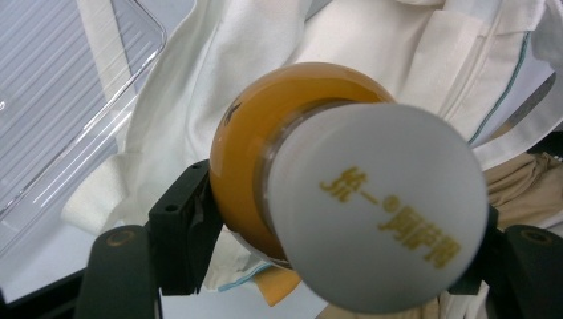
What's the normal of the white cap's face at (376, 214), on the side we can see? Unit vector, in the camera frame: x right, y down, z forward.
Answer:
(0.07, 0.03, -1.00)
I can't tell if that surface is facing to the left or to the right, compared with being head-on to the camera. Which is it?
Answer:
Right
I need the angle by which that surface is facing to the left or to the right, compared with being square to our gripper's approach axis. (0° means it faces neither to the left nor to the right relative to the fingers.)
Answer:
Right by 5°
